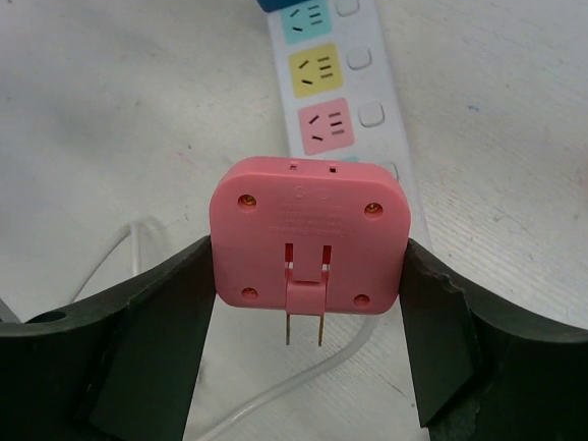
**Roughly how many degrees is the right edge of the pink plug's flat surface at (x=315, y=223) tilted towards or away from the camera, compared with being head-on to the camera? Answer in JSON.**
{"direction": "towards", "degrees": 2}

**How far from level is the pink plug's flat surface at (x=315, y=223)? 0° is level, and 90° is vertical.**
37 deg

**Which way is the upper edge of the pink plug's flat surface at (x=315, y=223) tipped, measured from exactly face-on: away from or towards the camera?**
towards

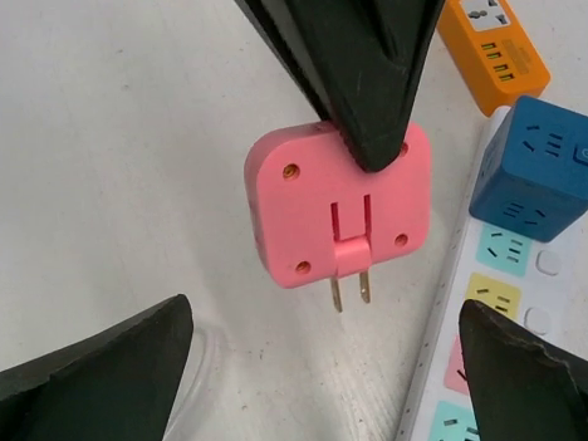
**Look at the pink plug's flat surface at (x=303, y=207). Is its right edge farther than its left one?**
yes

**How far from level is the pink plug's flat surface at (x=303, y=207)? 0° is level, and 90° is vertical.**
50 deg

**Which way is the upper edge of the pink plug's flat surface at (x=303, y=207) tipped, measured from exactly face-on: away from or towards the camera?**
towards

